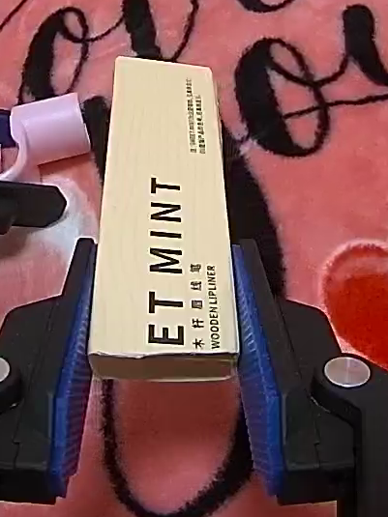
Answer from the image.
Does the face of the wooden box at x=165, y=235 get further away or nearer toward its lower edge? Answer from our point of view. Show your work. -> Normal (right, down, forward): [0.14, -0.59, -0.79]
Result: Nearer
